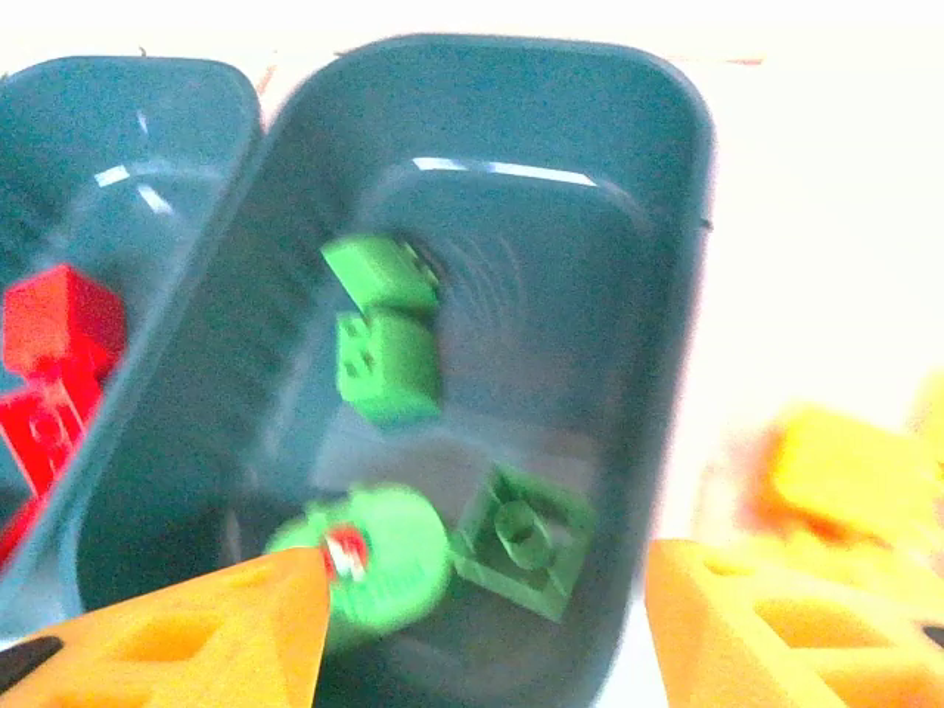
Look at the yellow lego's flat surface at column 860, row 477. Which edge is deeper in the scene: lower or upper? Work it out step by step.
Normal (right, down, forward): [-0.10, -0.43, -0.90]
Result: upper
